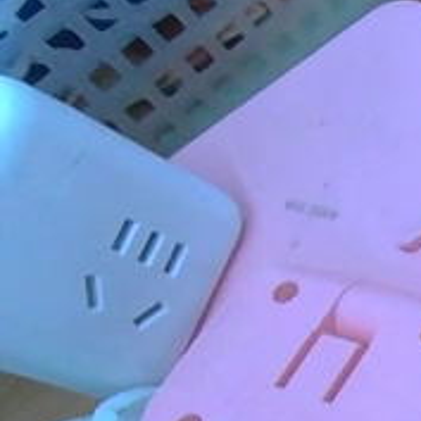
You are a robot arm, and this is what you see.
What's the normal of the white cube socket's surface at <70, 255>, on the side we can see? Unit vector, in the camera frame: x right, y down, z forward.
[0.64, 0.15, -0.75]
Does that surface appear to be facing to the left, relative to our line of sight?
no
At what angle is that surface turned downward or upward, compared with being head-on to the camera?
12 degrees down
